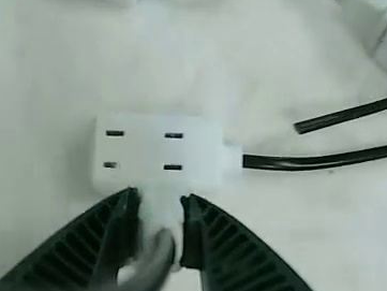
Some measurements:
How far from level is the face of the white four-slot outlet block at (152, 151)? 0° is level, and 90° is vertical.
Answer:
1 degree.
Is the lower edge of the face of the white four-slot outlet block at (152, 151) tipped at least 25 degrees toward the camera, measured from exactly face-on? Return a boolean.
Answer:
False
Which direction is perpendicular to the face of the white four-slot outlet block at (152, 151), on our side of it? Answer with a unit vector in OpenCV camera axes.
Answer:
x=0.02, y=-0.28, z=-0.96
